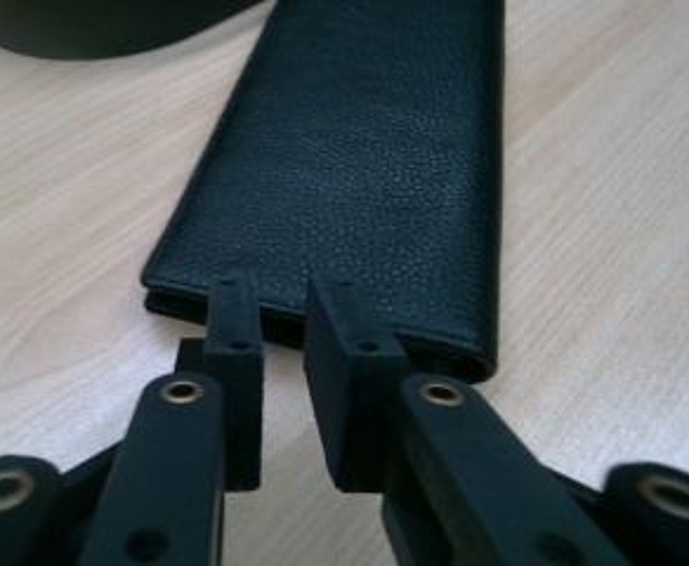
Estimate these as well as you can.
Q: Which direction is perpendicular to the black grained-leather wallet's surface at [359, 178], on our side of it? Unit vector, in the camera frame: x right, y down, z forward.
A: (0.10, -0.56, -0.82)
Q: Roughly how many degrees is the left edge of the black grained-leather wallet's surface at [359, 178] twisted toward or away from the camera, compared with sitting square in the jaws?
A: Away by 5°
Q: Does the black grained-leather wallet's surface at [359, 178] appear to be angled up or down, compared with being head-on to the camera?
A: Up
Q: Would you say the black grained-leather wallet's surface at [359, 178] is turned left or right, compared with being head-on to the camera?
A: Right
